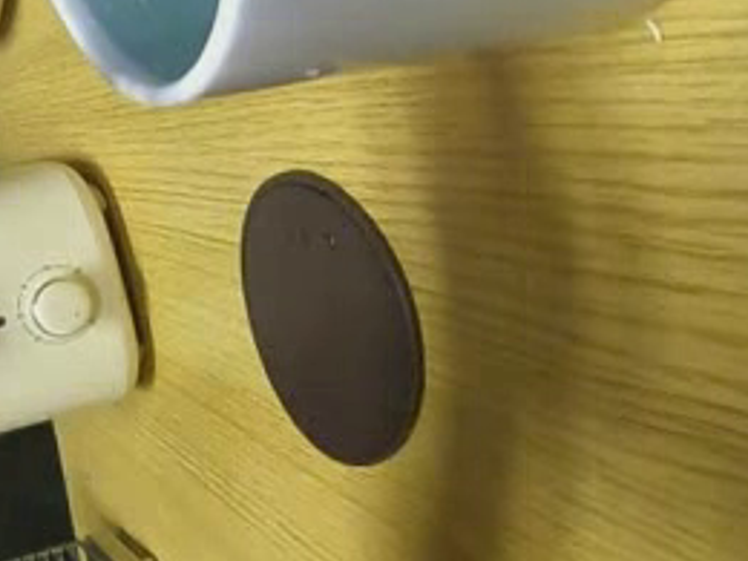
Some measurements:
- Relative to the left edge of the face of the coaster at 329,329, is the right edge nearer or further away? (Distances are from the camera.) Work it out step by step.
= Normal (right, down, forward): (-0.80, 0.26, -0.55)
Result: nearer
